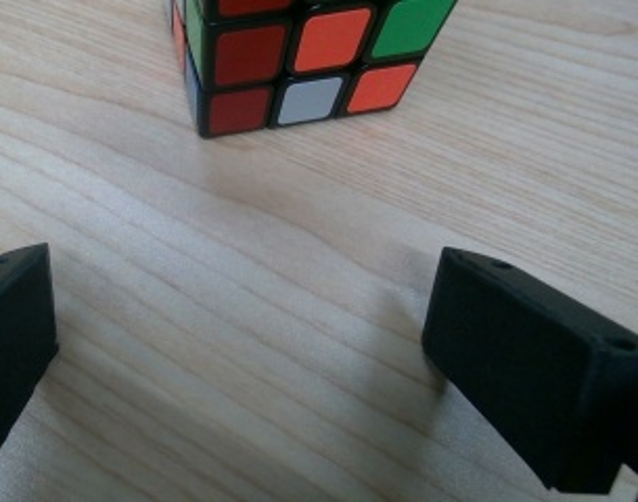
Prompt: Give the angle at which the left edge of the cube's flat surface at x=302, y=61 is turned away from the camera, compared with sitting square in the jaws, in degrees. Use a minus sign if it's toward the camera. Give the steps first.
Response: Normal (right, down, forward): x=0.30, y=0.89, z=-0.35
Line between the fingertips: x=0.96, y=0.01, z=0.27
Result: -11

